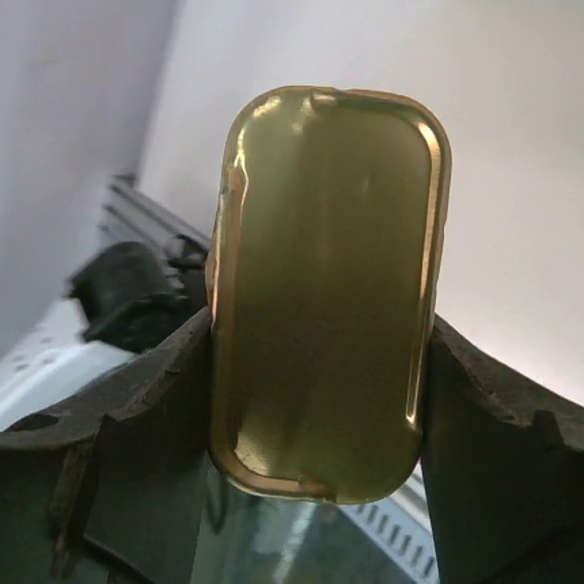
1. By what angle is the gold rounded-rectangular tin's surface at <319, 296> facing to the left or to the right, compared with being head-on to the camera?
1° left
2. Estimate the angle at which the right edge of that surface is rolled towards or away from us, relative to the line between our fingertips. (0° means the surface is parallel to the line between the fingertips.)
2° towards
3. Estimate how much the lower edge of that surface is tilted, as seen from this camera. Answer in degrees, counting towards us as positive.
-4
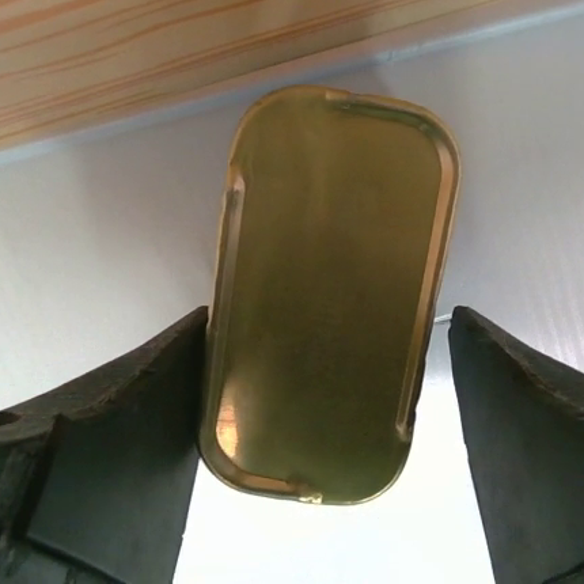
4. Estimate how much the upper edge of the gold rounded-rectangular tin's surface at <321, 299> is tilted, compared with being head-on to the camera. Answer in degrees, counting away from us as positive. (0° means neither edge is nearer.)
-12
